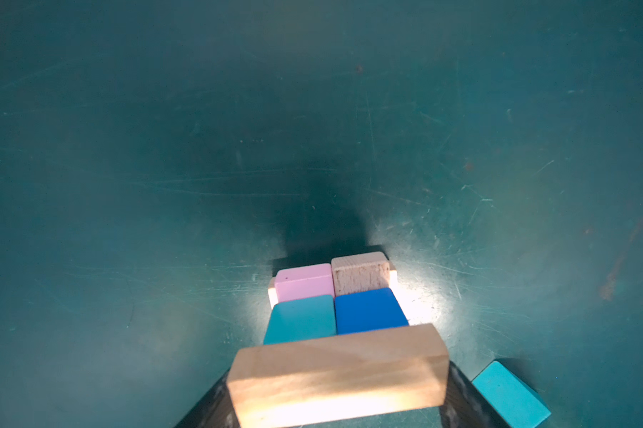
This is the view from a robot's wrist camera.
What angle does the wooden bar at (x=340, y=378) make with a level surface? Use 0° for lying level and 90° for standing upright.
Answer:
0 degrees
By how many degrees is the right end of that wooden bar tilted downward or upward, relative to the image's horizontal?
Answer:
Up by 8 degrees
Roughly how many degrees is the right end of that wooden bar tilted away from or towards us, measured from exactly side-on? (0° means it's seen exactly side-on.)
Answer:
0 degrees
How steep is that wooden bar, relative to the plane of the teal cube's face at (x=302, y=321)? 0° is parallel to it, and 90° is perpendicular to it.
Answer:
2 degrees
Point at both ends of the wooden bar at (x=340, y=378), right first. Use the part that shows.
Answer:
(x=451, y=363) and (x=225, y=394)
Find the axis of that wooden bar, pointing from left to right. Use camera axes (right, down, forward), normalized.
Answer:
[0.99, -0.10, -0.02]
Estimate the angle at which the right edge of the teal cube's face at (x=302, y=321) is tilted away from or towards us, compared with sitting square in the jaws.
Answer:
Towards by 6 degrees
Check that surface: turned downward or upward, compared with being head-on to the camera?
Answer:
Up
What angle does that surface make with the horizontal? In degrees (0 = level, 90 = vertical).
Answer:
83 degrees
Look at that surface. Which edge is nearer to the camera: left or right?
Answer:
Right
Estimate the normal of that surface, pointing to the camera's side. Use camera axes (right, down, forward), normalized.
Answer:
[-0.13, -0.93, -0.34]
